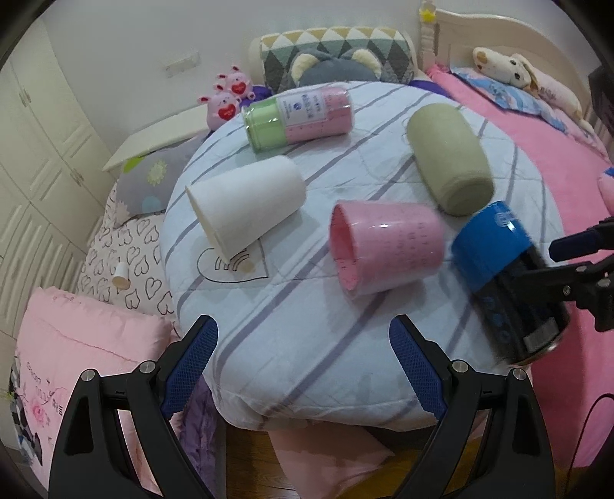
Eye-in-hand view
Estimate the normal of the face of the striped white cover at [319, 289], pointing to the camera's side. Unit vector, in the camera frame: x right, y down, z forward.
[-0.13, -0.53, -0.84]
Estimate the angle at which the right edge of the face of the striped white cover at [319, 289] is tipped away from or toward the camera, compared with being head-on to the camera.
Toward by 5 deg
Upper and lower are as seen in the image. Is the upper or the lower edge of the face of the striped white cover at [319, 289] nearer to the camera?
Lower
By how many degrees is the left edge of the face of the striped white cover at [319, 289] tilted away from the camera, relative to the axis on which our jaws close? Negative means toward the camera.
9
